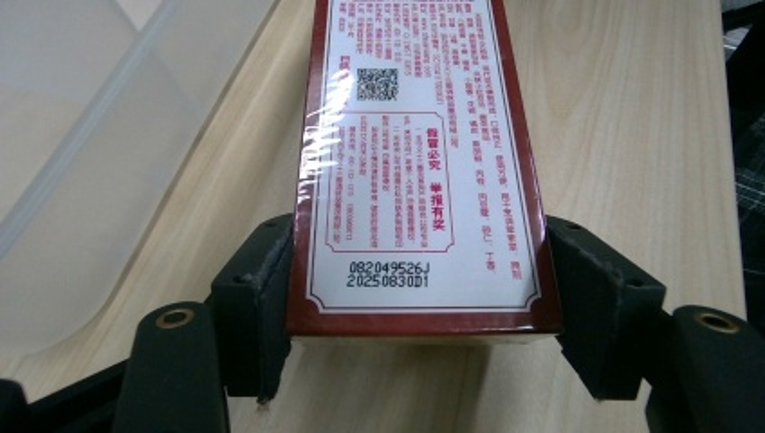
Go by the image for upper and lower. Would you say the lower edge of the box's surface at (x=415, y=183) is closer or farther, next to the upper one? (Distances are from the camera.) closer
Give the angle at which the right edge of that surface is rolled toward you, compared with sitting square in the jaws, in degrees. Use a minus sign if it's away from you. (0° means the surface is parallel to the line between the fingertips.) 0
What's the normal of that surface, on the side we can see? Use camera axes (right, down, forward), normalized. [0.00, -0.39, -0.92]
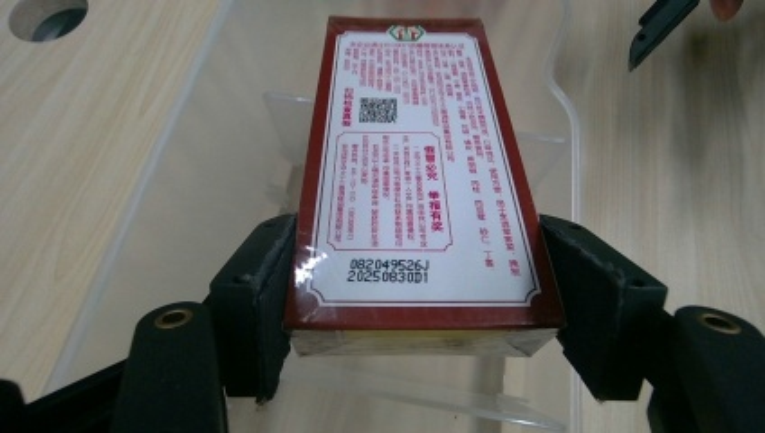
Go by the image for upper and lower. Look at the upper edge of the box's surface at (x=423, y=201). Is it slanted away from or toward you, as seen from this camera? away
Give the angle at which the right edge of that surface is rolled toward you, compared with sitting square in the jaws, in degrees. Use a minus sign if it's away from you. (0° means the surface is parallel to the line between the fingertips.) 0
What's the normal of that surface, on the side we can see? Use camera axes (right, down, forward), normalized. [0.01, -0.55, -0.84]
